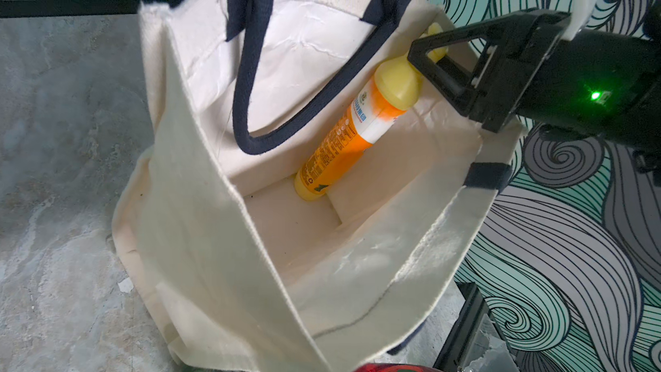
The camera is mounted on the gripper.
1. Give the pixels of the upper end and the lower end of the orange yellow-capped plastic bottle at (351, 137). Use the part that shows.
(415, 62) and (300, 196)
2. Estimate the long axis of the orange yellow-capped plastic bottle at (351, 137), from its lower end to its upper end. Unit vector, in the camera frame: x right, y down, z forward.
[0.58, -0.57, -0.58]
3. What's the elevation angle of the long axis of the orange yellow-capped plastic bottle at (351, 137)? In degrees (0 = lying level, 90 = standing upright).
80°
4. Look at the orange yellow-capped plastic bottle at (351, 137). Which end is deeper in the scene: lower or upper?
The lower end
